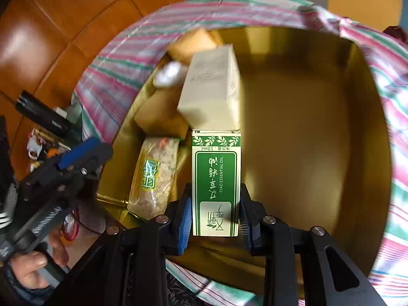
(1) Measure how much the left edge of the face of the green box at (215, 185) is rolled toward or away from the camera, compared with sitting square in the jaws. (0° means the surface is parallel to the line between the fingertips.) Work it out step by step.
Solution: Normal (right, down, forward): [-0.09, 0.01, -1.00]
Line between the fingertips: [1.00, 0.00, -0.06]
Result: 2 degrees away
